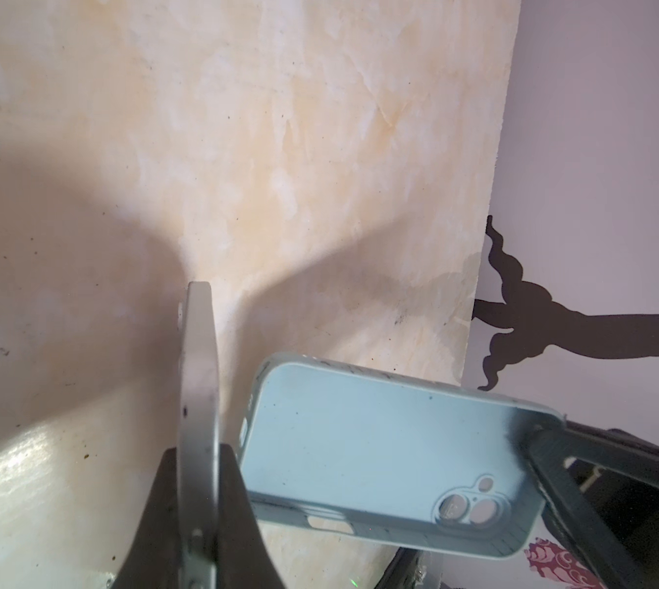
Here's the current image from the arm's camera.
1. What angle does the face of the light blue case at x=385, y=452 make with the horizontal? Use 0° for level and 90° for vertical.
36°
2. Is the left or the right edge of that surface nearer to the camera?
the left edge
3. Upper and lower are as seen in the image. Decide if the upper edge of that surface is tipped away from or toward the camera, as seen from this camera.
toward the camera
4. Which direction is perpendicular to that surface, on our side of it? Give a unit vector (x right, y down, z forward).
x=0.41, y=0.28, z=-0.87
